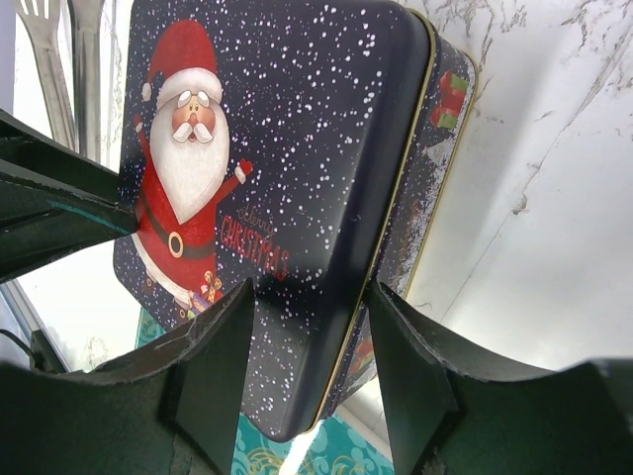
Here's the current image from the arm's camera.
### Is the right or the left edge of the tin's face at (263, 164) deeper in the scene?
The left edge.

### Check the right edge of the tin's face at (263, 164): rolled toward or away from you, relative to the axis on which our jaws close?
Toward me.

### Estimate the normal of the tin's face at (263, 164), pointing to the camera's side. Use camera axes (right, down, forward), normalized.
[-0.63, 0.09, -0.77]

